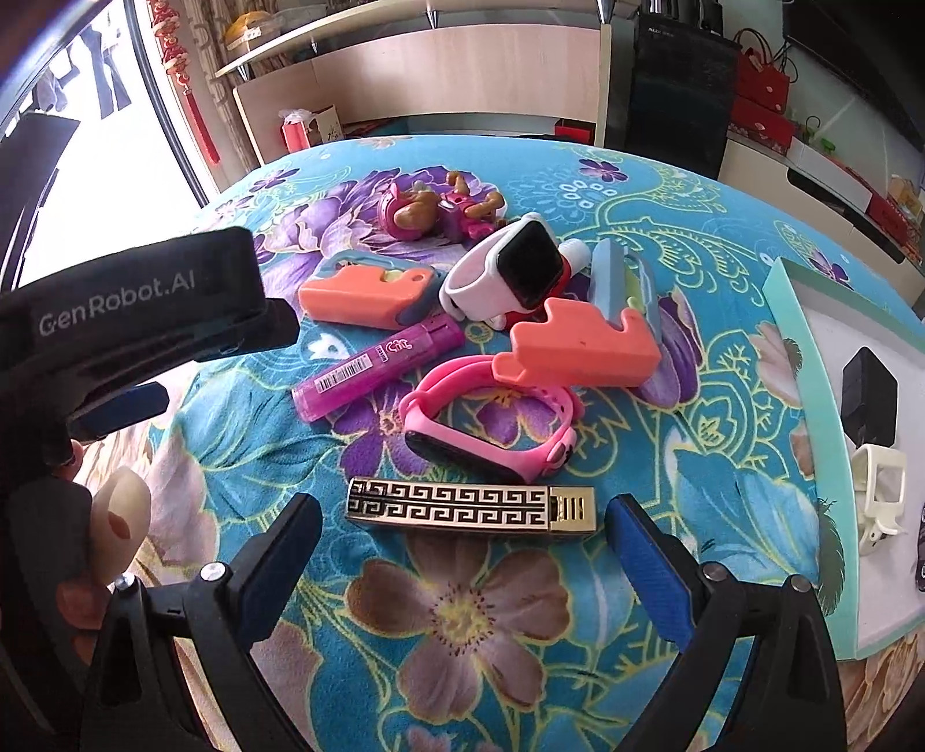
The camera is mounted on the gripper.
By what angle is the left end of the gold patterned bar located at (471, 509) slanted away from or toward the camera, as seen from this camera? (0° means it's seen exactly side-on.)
Away from the camera by 4°
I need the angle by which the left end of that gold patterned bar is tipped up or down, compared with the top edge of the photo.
Up by 4°
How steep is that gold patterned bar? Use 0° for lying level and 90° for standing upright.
1°
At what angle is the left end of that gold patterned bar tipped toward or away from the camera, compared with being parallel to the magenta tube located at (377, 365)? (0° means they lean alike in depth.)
Away from the camera by 7°
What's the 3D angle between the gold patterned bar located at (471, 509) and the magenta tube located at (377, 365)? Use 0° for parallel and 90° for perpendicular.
36°
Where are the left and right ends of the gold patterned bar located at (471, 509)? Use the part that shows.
(346, 496) and (597, 512)
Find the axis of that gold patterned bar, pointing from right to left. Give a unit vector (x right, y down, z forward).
[-0.99, -0.04, 0.10]
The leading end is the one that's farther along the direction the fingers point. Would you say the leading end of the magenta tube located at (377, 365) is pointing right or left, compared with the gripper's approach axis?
Right
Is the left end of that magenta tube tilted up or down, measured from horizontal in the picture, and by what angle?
Down by 28°
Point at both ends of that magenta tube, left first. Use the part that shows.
(296, 410) and (459, 323)
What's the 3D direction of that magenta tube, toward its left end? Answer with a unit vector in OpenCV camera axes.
[-0.86, 0.46, -0.23]
